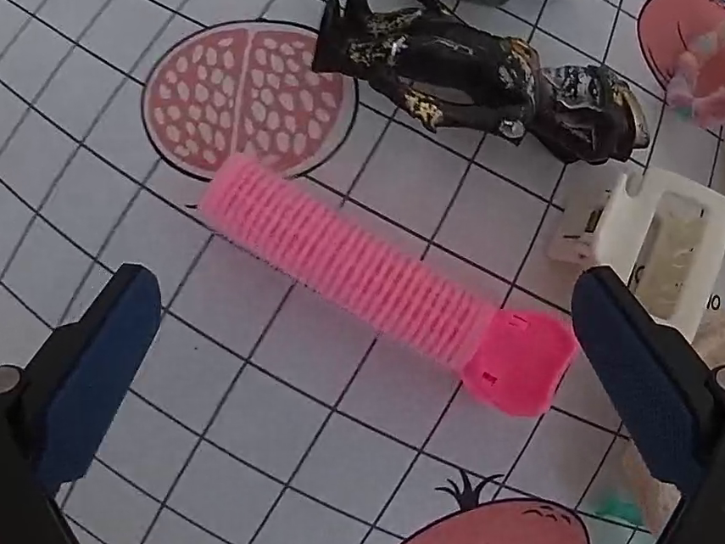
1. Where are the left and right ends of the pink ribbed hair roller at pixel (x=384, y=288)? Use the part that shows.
(x=213, y=177) and (x=560, y=387)
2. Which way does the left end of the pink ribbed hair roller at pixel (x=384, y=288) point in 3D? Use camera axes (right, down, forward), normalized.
(-0.84, -0.53, 0.08)
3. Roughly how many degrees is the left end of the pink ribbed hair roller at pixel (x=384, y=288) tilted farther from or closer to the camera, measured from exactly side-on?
farther by 2°
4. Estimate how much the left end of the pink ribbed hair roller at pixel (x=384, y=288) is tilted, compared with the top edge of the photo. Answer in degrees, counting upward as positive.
31
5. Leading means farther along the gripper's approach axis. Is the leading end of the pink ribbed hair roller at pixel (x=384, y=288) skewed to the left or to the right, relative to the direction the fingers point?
left
